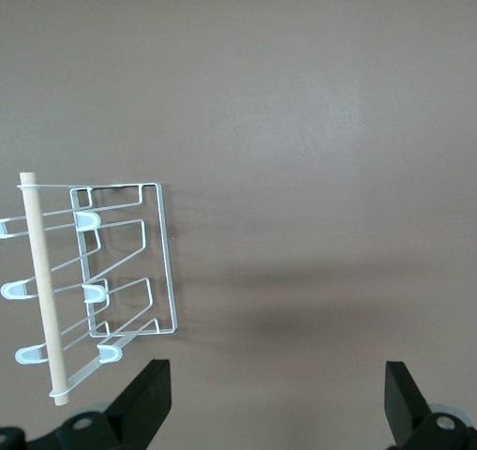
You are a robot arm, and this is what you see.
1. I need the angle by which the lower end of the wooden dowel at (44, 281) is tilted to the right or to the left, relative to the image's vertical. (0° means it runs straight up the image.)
Right by 9 deg.
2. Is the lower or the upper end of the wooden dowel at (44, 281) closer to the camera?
Upper.
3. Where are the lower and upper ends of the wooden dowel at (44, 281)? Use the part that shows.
(61, 391) and (27, 172)
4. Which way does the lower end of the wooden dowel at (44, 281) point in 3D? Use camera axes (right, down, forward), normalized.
[0.09, 0.99, 0.09]
